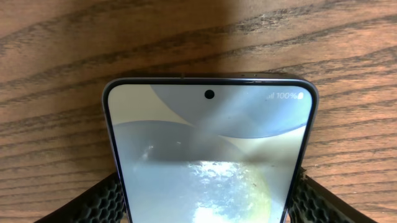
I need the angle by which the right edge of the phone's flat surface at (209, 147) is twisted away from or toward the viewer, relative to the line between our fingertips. 1° toward
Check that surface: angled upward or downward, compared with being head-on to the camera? down
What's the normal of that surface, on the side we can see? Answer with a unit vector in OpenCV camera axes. x=-0.03, y=0.42, z=-0.91
